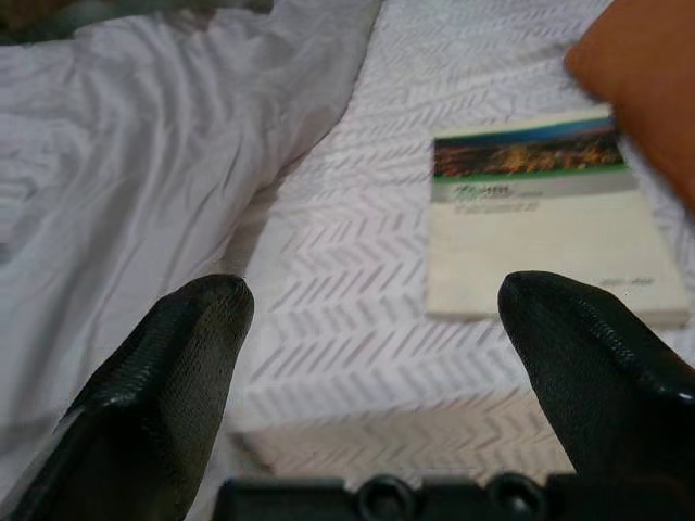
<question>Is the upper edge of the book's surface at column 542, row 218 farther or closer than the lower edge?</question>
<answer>farther</answer>
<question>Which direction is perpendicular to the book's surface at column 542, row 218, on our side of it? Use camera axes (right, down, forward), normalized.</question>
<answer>x=-0.21, y=-0.65, z=-0.73</answer>
